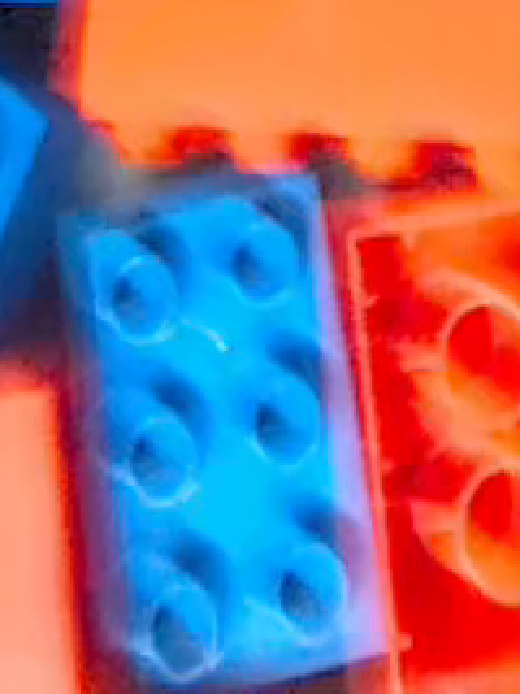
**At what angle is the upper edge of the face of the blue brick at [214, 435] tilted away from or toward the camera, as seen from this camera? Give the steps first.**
Normal (right, down, forward): x=-0.25, y=0.10, z=-0.96
Result: 8 deg toward.

